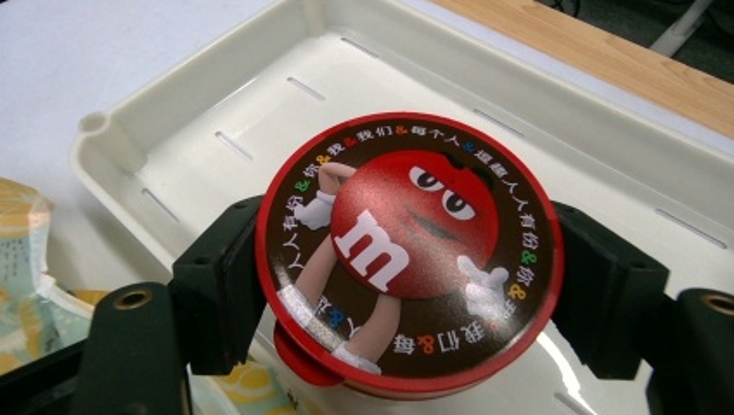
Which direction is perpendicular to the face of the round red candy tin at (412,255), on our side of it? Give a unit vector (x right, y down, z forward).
(0.01, -0.48, -0.88)
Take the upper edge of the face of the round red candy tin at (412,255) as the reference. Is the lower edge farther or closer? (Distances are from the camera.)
Closer.
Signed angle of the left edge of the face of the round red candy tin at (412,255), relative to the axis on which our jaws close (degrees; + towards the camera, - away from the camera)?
0
